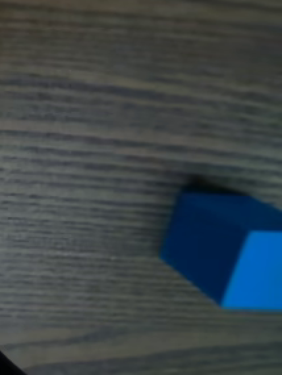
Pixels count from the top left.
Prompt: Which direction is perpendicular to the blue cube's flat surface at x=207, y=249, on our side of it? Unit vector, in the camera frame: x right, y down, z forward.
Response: [-0.79, -0.04, -0.61]

